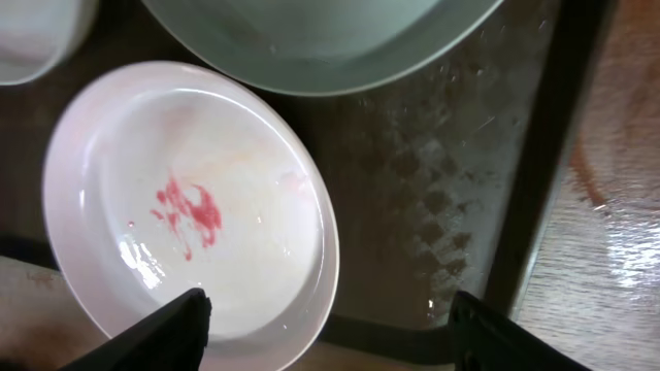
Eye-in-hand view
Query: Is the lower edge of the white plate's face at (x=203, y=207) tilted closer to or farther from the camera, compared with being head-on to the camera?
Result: Farther.
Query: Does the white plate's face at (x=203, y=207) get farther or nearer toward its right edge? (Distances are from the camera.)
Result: Nearer.
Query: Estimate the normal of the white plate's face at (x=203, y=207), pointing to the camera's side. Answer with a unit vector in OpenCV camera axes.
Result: [-0.24, 0.28, -0.93]
